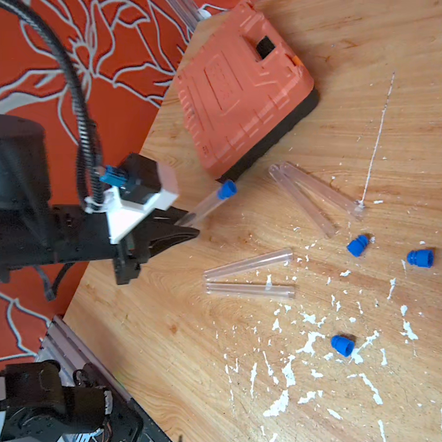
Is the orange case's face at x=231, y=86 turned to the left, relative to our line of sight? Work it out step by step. Normal (right, down, forward): (-0.63, -0.43, -0.65)
Result: yes
